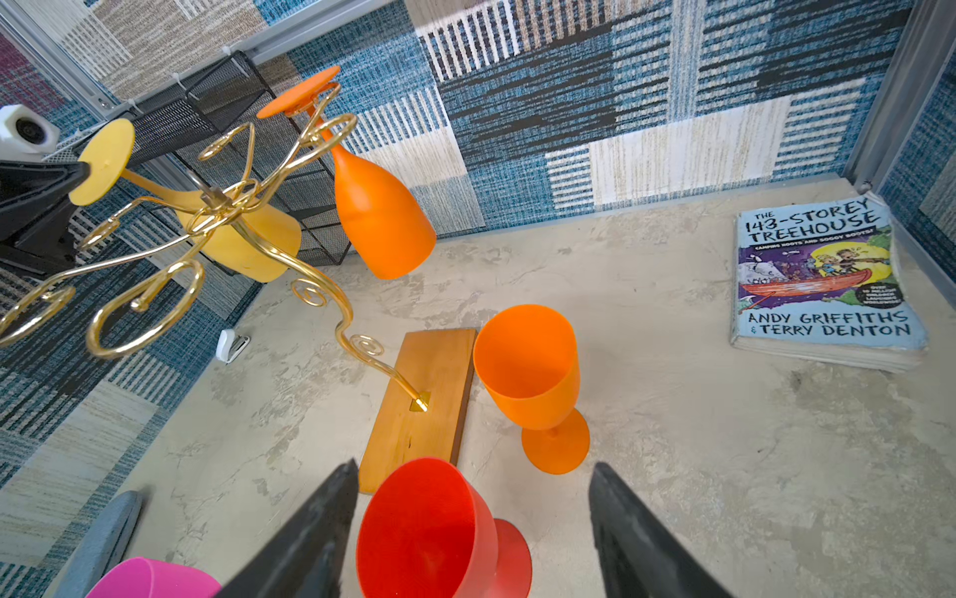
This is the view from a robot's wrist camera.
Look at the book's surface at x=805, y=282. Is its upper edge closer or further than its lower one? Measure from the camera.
Further.
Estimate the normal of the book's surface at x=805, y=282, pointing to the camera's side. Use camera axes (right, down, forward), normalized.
(-0.43, -0.64, -0.63)
